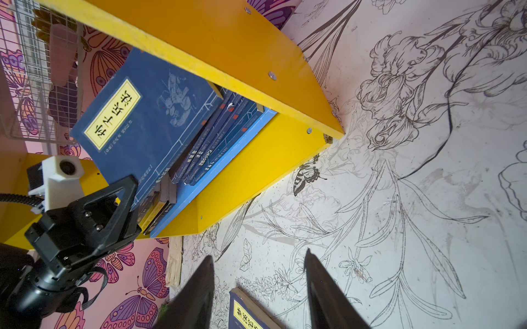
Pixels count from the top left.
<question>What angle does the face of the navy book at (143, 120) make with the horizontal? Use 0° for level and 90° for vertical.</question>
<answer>35°.</answer>
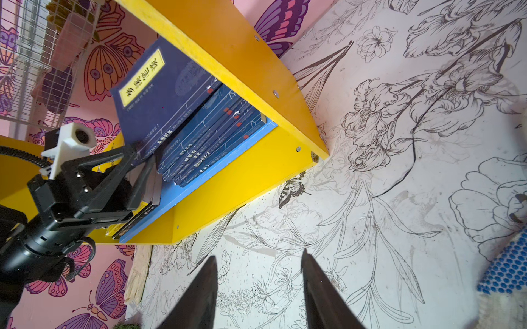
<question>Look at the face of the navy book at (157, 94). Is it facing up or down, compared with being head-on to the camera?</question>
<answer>Up.</answer>
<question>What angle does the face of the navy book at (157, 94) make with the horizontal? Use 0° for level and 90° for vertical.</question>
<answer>20°.</answer>
